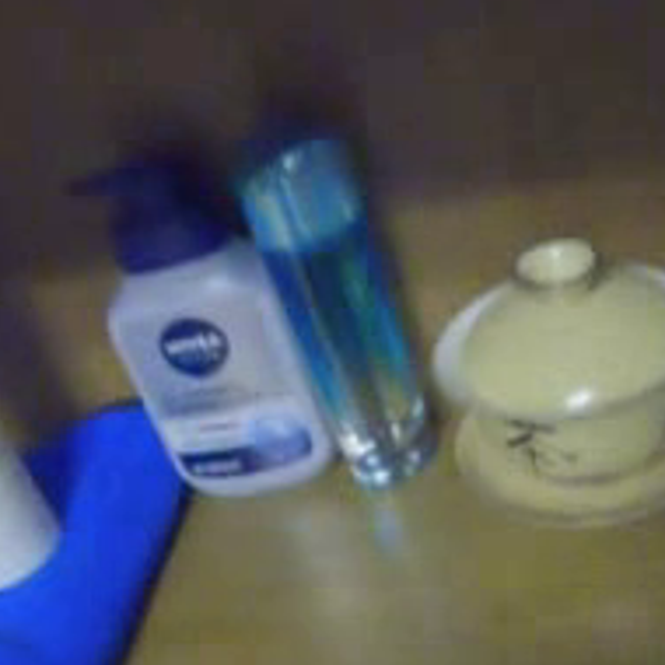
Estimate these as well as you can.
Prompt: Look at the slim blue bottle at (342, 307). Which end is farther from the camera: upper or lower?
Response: the lower end

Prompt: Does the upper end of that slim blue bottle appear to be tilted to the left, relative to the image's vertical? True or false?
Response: true

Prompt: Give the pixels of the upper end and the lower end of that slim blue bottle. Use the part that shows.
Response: (280, 135) and (407, 480)

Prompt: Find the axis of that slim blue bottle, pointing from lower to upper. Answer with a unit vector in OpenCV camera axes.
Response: (-0.27, -0.79, -0.55)

